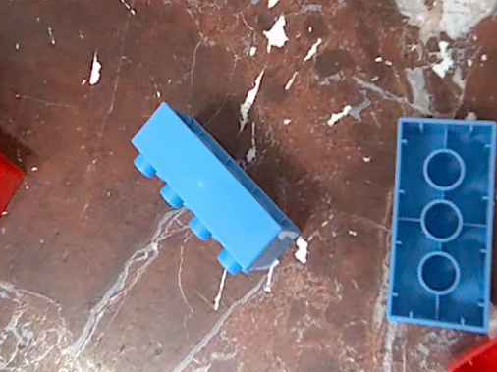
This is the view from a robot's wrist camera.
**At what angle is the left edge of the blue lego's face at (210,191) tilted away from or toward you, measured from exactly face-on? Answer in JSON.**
{"direction": "away", "degrees": 20}

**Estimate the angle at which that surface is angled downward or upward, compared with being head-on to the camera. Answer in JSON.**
{"direction": "up", "degrees": 5}

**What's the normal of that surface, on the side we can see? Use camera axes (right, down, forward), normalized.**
(-0.28, -0.09, -0.95)

